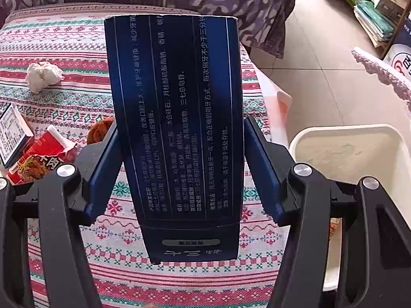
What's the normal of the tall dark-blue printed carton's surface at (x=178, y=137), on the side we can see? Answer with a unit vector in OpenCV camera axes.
[0.07, 0.44, -0.89]
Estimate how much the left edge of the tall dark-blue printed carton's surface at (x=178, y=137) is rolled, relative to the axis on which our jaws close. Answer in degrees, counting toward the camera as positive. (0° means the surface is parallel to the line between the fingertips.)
-1
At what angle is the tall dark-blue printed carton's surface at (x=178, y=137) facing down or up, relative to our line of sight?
down by 22°
